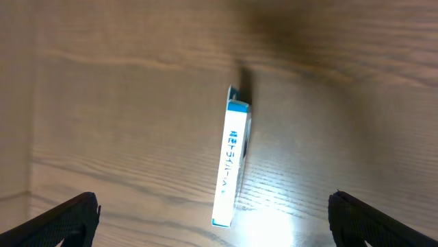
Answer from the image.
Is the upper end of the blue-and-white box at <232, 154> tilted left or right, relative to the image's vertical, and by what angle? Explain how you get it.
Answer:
Ends: upper <241, 87>; lower <223, 226>
Result: Right by 8°
